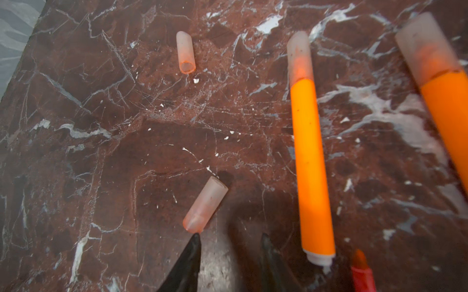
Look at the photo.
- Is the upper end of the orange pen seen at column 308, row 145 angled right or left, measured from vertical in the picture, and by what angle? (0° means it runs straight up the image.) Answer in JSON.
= {"direction": "left", "degrees": 6}
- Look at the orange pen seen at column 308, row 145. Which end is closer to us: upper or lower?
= Lower
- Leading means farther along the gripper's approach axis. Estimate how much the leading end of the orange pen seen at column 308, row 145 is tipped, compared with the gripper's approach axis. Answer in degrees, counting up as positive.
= 49
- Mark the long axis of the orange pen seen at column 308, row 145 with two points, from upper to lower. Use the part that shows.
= column 296, row 32 and column 321, row 265
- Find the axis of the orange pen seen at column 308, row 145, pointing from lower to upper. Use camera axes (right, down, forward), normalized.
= (0.01, -0.96, 0.26)
